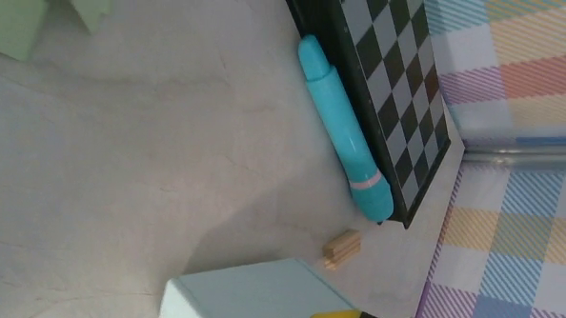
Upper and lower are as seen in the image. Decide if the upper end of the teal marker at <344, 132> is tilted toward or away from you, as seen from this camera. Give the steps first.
Ends: upper <303, 38>; lower <383, 220>
Axis, lower to upper (right, down, forward): (-0.45, -0.77, -0.46)
Result: Toward

